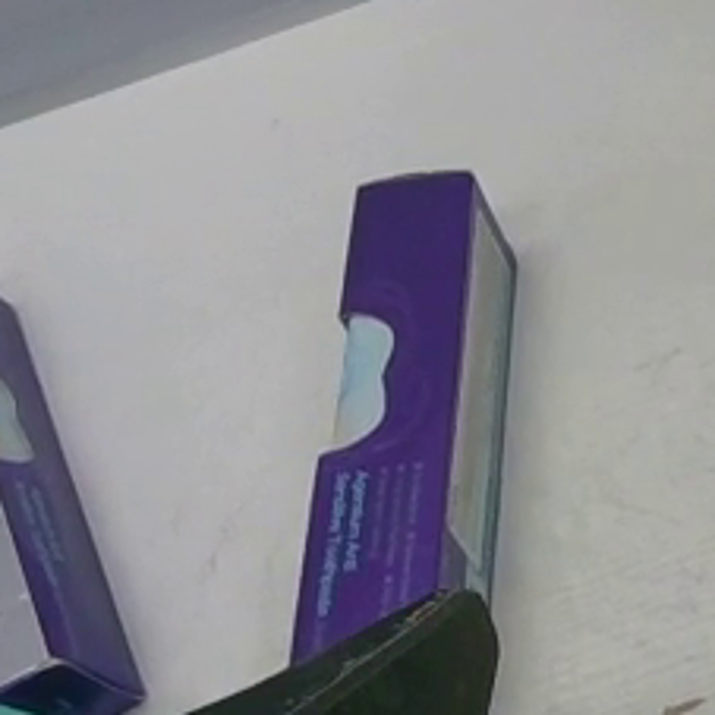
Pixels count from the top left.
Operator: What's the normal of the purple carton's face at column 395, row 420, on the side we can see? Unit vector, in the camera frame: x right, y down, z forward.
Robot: x=-0.37, y=-0.57, z=-0.73
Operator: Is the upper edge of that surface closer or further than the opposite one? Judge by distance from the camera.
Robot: Further.
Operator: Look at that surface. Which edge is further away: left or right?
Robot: The left edge.
